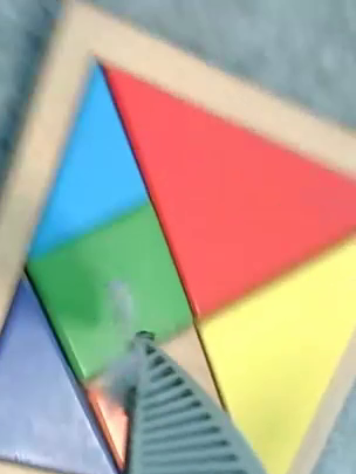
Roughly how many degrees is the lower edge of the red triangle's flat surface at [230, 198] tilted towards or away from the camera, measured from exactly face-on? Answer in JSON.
{"direction": "none", "degrees": 0}
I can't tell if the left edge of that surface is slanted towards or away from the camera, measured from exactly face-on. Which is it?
Towards.
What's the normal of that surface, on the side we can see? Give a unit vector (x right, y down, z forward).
(0.57, 0.06, -0.82)
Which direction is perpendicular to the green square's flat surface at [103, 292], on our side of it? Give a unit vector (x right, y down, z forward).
(0.52, 0.12, -0.85)
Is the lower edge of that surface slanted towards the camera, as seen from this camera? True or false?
False.
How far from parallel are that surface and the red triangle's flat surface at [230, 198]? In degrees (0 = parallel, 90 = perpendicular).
5 degrees.
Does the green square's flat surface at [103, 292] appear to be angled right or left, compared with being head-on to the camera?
Right.
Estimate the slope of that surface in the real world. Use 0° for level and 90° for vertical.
3 degrees.
